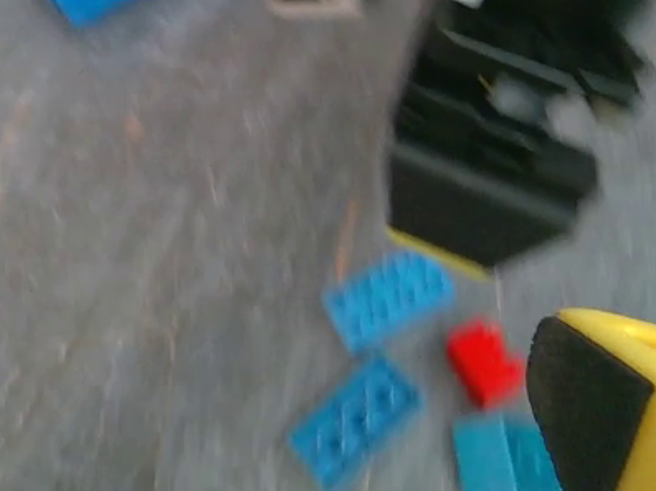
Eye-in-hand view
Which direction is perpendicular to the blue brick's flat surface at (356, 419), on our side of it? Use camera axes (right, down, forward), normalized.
[-0.05, -0.32, -0.94]
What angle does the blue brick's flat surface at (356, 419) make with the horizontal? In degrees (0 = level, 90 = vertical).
4°
